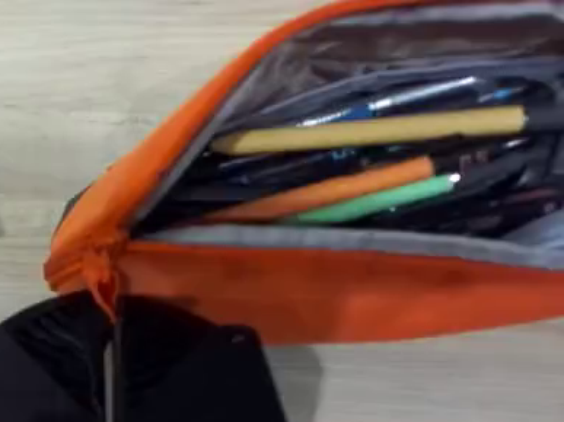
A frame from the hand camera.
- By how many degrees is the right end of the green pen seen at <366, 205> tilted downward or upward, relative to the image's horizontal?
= up by 14 deg
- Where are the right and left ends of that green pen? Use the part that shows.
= <461, 181> and <283, 225>
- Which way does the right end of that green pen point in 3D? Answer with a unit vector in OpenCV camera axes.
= (0.97, -0.25, 0.05)
